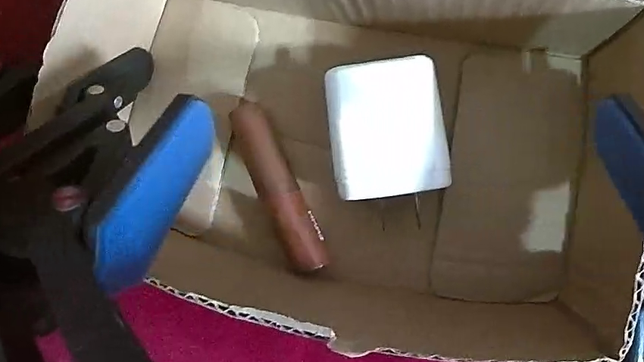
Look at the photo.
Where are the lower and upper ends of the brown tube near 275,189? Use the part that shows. 319,277 and 237,98
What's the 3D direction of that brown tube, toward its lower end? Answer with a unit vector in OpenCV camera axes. [0.42, 0.90, -0.09]
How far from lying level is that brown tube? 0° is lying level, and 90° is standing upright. 2°
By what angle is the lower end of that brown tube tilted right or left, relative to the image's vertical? 25° right
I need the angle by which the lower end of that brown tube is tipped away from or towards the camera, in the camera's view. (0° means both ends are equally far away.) 6° towards
